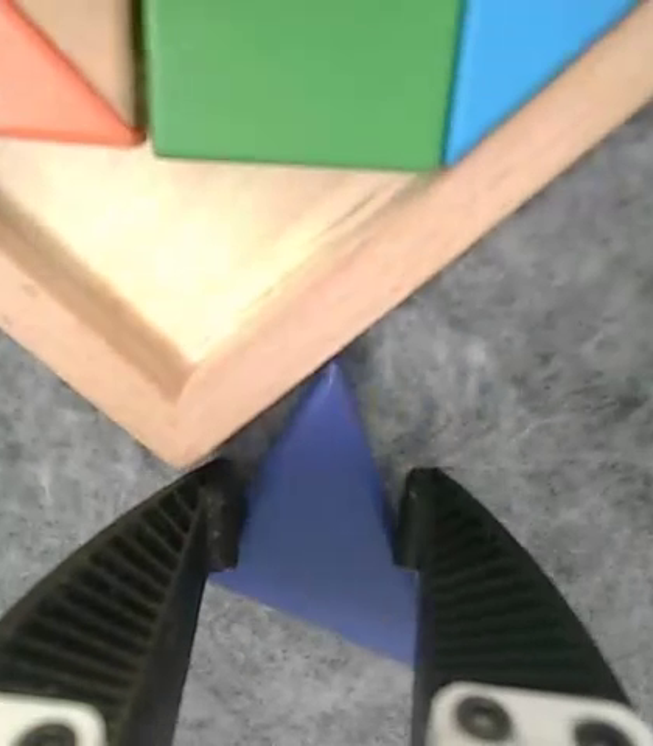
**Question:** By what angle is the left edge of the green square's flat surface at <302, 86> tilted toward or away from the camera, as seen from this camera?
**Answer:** toward by 2°

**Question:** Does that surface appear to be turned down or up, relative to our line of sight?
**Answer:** down

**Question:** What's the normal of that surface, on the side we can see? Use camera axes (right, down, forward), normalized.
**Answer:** (0.05, 0.53, -0.84)

